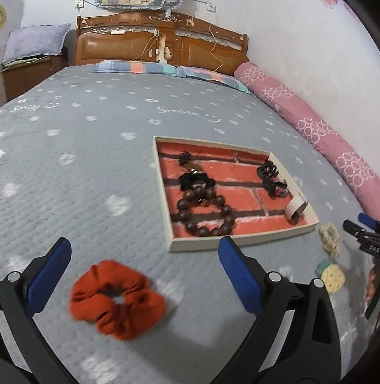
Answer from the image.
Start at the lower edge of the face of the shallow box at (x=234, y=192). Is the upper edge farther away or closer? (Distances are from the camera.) farther away
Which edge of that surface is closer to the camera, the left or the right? the left edge
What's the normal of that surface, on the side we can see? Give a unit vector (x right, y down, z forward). [0.27, -0.68, -0.68]
